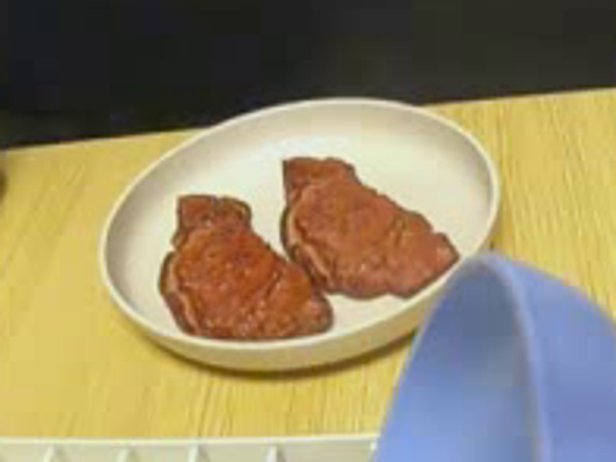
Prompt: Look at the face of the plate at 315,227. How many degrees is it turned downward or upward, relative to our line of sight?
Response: Up by 50 deg.

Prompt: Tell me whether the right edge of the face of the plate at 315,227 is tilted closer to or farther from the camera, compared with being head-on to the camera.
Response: Closer.

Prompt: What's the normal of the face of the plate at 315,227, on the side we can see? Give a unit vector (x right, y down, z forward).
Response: x=-0.20, y=-0.75, z=-0.63

